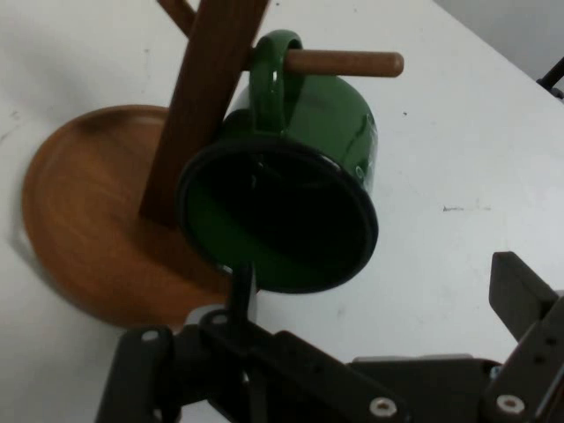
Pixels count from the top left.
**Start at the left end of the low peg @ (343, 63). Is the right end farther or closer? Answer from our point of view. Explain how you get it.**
Ends: right (404, 66); left (285, 61)
Axis, left to right (right, down, forward): x=0.95, y=0.12, z=-0.29
Result: closer

